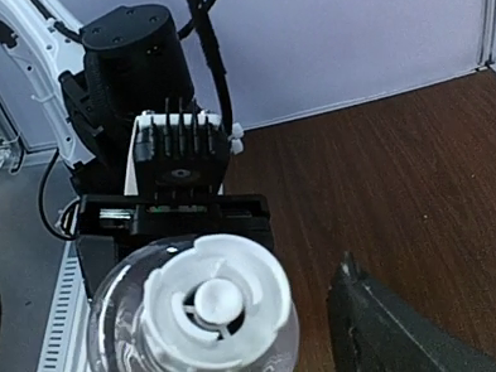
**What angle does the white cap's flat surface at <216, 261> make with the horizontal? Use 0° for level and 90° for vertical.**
29 degrees.

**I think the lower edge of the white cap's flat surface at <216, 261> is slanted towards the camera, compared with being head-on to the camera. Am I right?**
Yes.

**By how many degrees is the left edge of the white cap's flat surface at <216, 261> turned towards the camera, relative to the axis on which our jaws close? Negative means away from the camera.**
1

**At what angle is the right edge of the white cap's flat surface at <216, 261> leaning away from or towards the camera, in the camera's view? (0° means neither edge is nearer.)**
Away by 7 degrees.

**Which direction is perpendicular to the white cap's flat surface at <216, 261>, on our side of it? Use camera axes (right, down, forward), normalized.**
[0.19, -0.32, -0.93]

